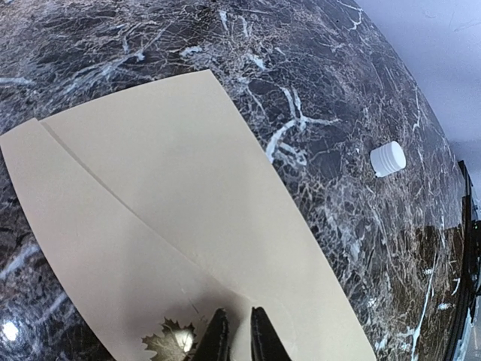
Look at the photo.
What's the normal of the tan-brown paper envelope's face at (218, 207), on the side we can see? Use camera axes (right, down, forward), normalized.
x=0.49, y=-0.31, z=-0.81

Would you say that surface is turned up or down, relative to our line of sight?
Up.

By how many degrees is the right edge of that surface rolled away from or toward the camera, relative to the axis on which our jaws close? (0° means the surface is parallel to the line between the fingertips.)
29 degrees away.

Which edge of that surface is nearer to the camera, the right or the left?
Left.

